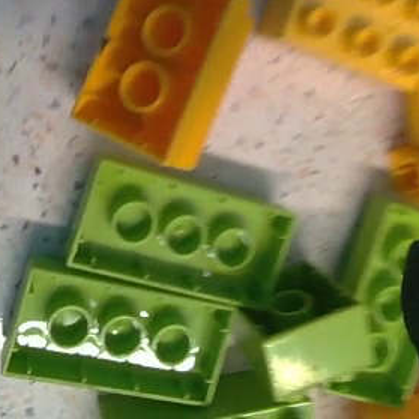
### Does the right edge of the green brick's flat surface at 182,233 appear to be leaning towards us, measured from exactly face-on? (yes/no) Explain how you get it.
Normal (right, down, forward): [0.32, 0.26, -0.91]
Result: no

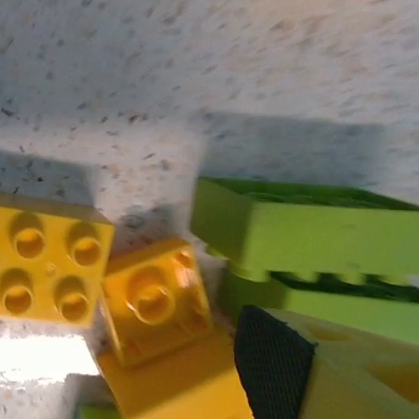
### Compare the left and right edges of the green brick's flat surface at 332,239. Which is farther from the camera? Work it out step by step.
Normal (right, down, forward): [0.48, 0.26, -0.84]
Result: the right edge

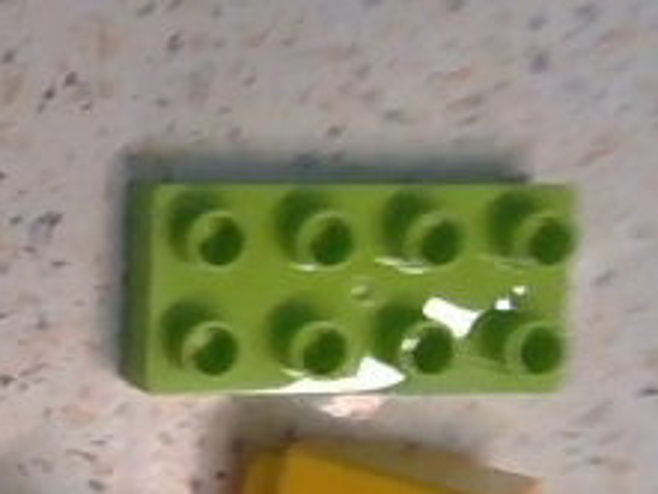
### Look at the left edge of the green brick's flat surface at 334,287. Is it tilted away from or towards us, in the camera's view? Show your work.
Normal (right, down, forward): [0.48, 0.06, -0.88]
Result: towards us

